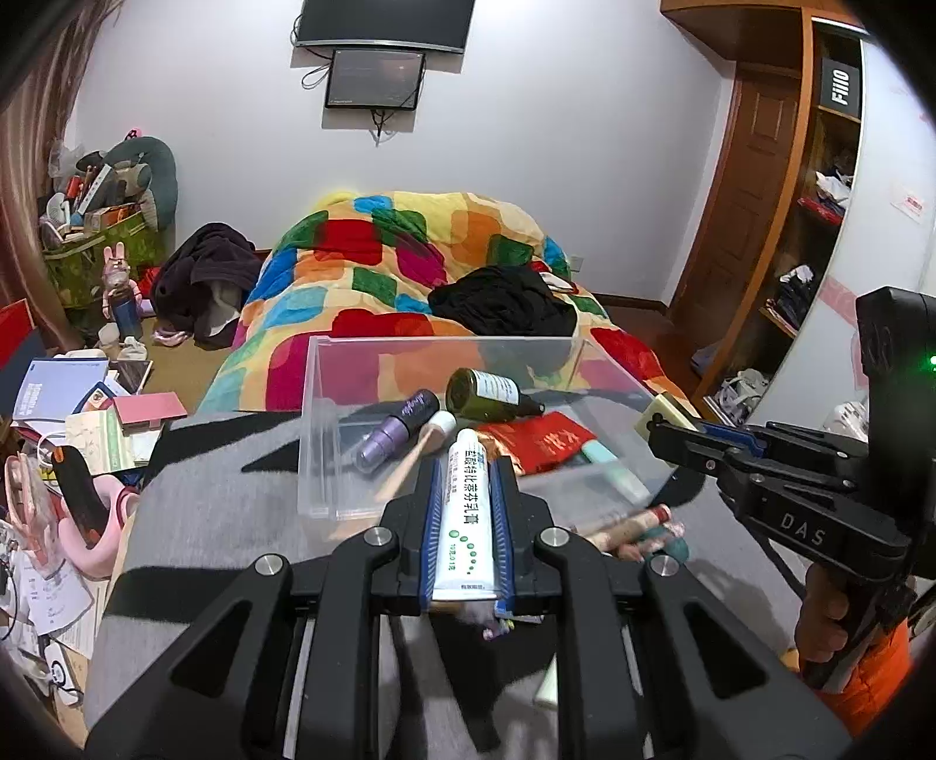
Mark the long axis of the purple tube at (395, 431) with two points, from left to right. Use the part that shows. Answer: (357, 468) and (434, 393)
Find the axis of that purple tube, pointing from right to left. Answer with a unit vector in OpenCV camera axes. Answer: [-0.50, 0.53, -0.68]
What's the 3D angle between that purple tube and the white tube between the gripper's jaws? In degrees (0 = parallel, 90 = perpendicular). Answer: 32 degrees
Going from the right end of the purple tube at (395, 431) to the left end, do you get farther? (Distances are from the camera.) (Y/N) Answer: N
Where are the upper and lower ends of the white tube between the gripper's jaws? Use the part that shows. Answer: (469, 428) and (465, 602)
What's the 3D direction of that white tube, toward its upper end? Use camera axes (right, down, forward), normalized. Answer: [0.02, -0.43, 0.90]
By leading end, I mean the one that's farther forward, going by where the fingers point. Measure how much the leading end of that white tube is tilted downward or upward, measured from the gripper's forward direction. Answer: 10 degrees upward
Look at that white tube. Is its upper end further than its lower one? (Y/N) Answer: Y
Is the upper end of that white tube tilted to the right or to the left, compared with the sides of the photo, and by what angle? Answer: 1 degree to the right
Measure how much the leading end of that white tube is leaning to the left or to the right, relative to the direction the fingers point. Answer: 1 degree to the right
